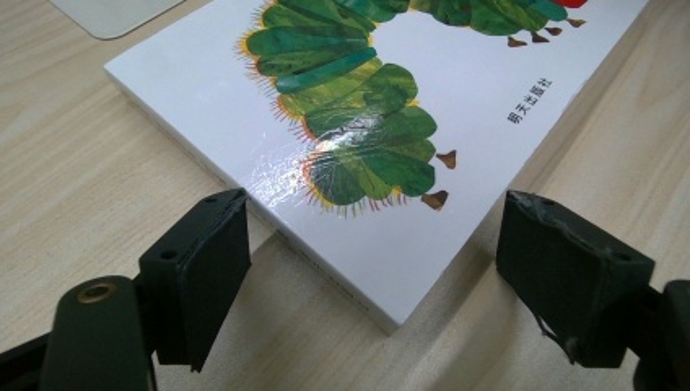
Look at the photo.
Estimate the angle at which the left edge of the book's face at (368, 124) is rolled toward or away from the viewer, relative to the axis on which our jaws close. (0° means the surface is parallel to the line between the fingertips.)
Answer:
2° toward
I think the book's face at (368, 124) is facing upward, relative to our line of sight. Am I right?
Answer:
yes
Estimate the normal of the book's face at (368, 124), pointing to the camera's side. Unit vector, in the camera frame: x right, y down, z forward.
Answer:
x=0.04, y=-0.47, z=-0.88
